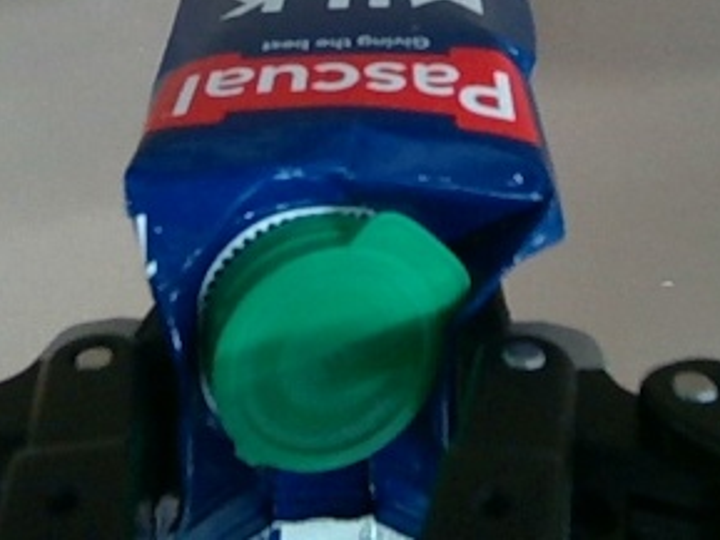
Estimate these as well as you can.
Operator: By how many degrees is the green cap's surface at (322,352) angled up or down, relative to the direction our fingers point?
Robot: Down by 2 degrees.
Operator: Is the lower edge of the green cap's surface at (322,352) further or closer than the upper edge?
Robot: Further.
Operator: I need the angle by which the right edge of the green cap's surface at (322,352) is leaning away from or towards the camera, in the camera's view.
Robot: Away by 3 degrees.
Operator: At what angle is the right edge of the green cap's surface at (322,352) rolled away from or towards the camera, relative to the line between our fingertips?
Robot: Away by 7 degrees.
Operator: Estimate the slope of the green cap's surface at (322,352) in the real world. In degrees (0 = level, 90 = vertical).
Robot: 12 degrees.
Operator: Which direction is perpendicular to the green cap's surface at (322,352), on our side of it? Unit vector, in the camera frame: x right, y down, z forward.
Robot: x=0.08, y=0.43, z=-0.90
